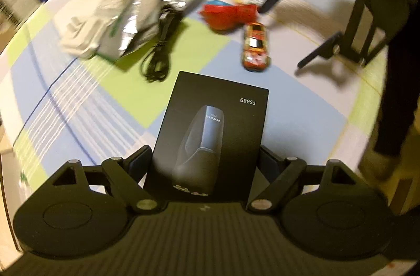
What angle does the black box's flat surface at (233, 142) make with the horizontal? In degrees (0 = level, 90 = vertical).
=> 5 degrees
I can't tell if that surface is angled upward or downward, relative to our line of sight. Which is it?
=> up
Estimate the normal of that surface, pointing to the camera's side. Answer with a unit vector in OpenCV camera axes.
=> (0.02, -0.22, -0.98)
